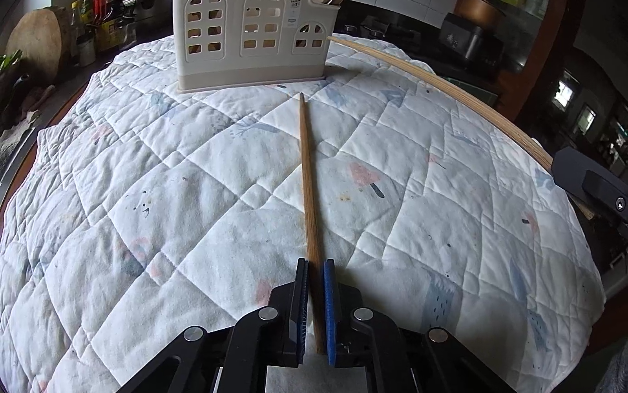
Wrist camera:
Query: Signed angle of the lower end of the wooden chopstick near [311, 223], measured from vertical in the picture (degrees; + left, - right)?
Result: -5
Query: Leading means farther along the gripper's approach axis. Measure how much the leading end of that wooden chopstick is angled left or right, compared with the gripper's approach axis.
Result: Left by 5°
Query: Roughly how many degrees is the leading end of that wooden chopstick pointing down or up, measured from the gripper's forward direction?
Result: Up by 37°
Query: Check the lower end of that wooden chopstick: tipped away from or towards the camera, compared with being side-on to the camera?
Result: Towards the camera
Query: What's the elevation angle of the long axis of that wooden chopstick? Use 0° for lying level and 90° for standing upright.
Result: 0°
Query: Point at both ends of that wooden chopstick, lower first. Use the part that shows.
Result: [322, 353] and [301, 93]
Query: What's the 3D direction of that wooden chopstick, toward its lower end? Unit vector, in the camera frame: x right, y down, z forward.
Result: (0.07, 0.76, -0.64)
